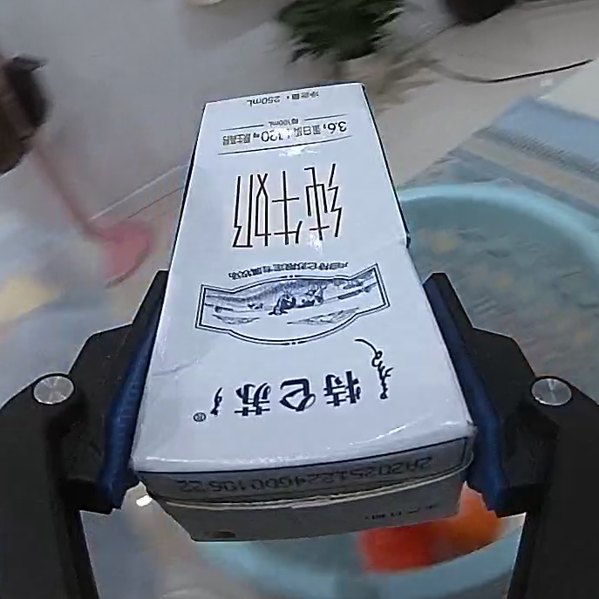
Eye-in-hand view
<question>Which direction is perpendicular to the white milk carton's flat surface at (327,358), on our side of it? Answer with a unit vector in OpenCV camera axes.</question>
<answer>x=-0.06, y=-0.70, z=-0.71</answer>
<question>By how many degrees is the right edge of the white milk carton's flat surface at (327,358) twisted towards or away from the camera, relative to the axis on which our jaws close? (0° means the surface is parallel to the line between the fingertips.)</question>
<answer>towards by 3°</answer>
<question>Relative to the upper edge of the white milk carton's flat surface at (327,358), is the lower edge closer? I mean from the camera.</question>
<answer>yes</answer>
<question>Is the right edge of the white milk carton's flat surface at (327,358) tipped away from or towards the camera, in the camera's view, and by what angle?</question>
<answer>towards by 2°</answer>
